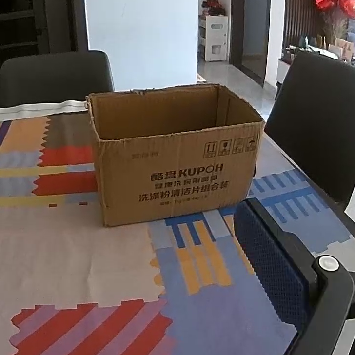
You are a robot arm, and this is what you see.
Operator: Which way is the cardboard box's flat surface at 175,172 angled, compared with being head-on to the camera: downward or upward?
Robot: downward
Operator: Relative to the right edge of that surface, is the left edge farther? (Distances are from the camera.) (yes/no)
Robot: no
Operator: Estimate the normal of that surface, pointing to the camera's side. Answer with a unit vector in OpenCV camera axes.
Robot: [0.29, 0.62, -0.73]
